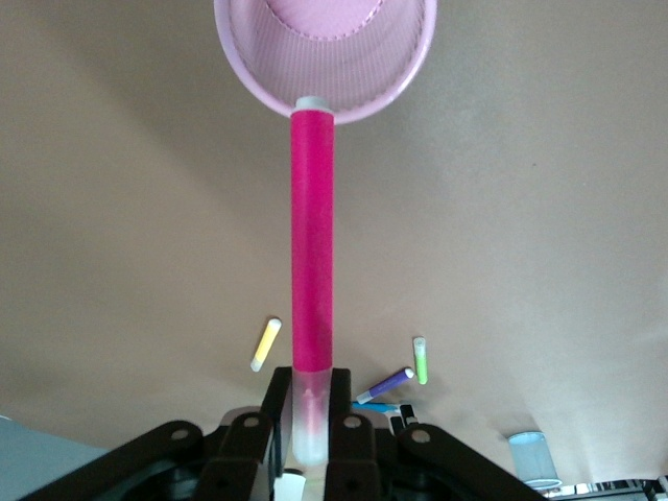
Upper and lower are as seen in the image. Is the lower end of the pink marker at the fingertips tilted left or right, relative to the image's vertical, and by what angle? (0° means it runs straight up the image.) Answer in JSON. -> {"direction": "left", "degrees": 1}
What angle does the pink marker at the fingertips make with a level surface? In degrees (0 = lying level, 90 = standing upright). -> 39°.
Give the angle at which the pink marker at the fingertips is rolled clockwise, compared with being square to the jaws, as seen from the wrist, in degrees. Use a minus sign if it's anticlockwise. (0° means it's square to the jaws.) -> 2
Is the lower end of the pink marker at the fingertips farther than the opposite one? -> Yep.
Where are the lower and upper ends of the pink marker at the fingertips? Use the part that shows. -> (309, 464) and (313, 97)
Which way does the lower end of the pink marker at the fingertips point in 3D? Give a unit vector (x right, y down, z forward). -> [-0.02, 0.99, 0.16]
